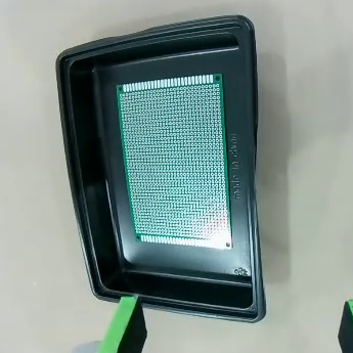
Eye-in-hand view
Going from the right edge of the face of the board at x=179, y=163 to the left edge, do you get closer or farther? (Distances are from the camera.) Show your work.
Normal (right, down, forward): (-0.42, 0.24, -0.87)
Result: Farther
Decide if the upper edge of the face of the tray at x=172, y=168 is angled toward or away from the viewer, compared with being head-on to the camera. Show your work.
Normal (right, down, forward): (-0.42, 0.24, -0.88)
Result: Toward
